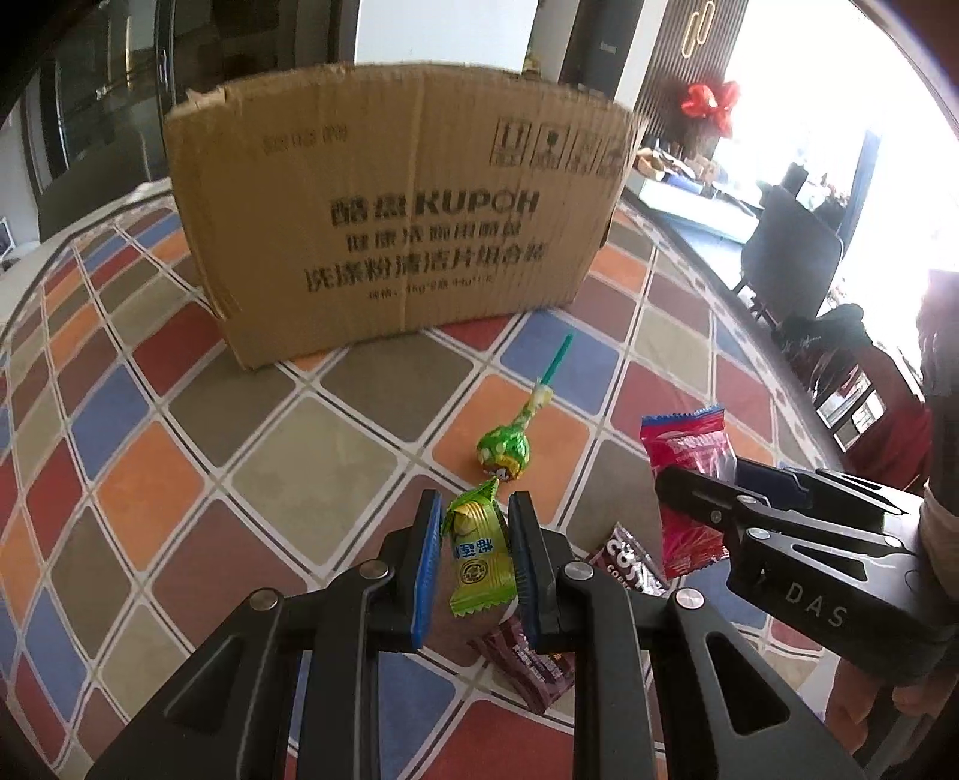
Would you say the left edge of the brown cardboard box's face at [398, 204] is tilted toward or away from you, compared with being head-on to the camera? Toward.
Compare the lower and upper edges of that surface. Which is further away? Lower.
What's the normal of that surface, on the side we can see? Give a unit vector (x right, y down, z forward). x=0.38, y=0.78, z=-0.49
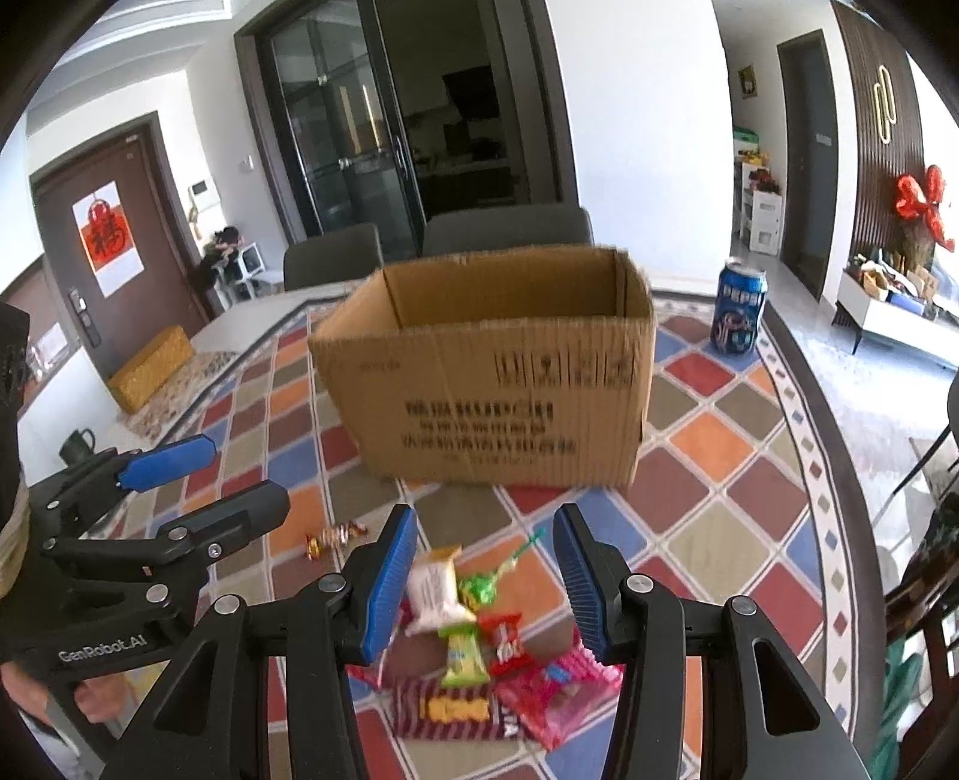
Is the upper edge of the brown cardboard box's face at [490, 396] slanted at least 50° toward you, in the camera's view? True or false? False.
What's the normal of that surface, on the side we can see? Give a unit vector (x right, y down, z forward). x=-0.20, y=0.64, z=-0.74
